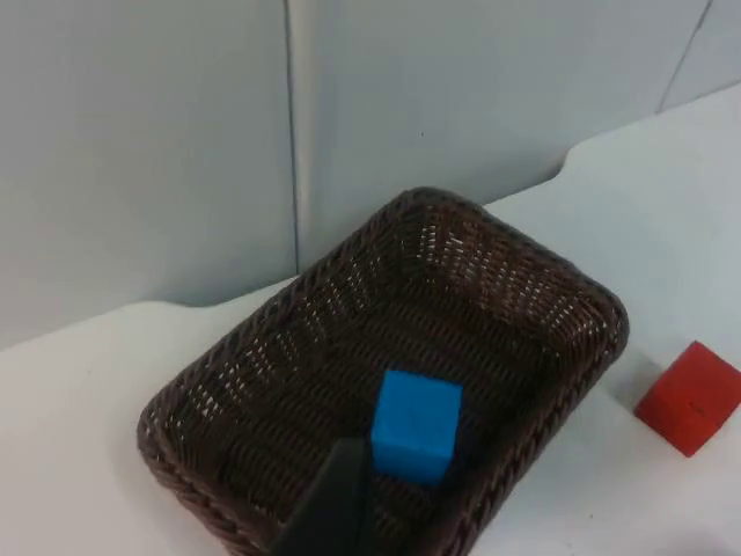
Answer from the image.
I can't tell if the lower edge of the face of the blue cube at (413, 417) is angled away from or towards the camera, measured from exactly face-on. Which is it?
towards the camera
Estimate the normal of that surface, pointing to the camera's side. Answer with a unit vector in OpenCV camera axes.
(0.10, -0.57, -0.81)
